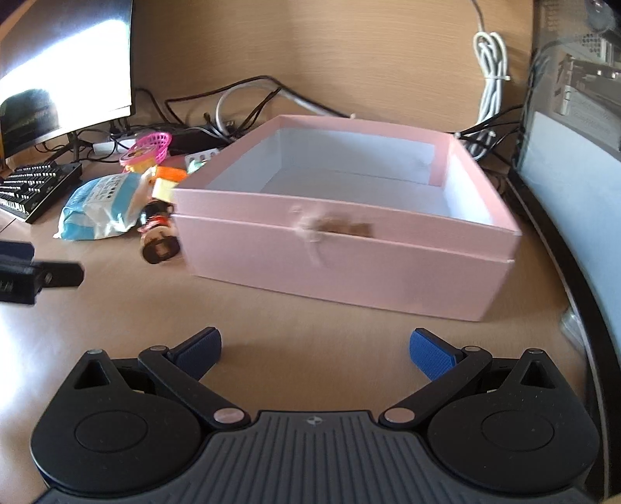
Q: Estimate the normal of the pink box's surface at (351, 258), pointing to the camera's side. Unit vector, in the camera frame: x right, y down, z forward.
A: [-0.23, 0.57, -0.79]
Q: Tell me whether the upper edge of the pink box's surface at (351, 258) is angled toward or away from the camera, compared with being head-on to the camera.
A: Toward the camera
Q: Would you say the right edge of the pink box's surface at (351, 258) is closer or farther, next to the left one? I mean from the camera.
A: Closer
